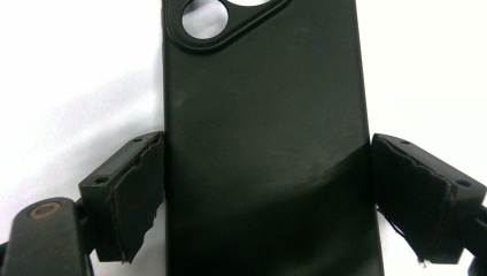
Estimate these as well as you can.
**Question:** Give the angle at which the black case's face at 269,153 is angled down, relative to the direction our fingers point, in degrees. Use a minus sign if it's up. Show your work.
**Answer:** Normal (right, down, forward): (-0.04, -0.10, -0.99)
Fingers: (0.00, -0.30, 0.95)
Result: -23

